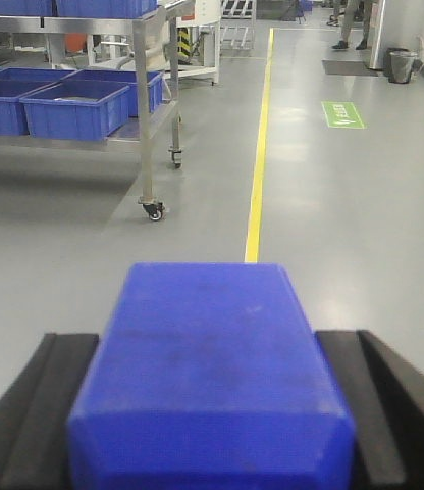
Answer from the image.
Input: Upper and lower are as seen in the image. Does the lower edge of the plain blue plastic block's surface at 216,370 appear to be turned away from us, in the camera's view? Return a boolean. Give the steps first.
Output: Normal (right, down, forward): [0.00, -0.91, -0.42]
Result: False
